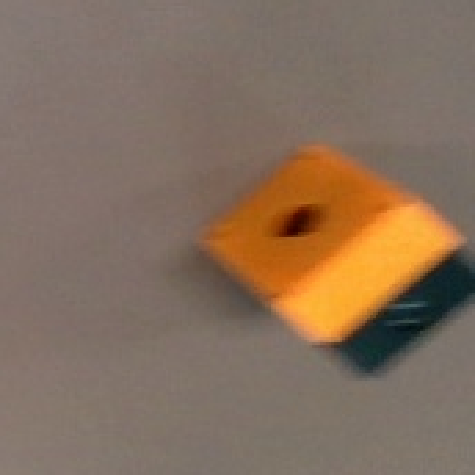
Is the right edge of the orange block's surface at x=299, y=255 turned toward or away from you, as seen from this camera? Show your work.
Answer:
Normal (right, down, forward): [-0.55, -0.57, -0.61]
Result: Toward
